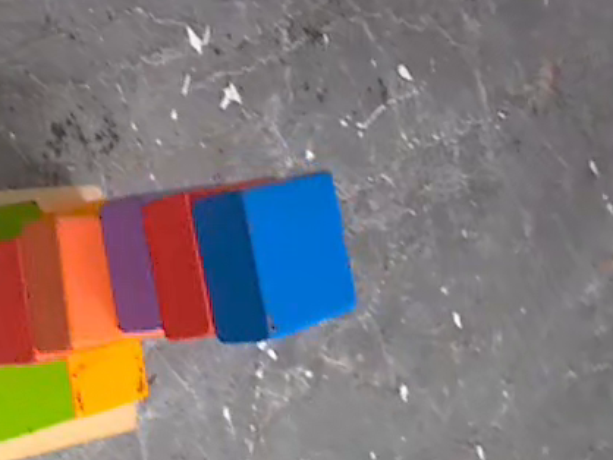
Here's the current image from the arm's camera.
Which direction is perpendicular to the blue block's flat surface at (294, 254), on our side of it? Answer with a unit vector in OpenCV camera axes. (0.70, -0.12, -0.70)
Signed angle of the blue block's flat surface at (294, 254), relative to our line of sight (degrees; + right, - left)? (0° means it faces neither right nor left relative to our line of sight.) 44
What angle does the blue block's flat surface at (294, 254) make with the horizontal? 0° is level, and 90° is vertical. 5°
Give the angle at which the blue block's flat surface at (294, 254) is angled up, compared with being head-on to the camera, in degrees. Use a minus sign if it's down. 8
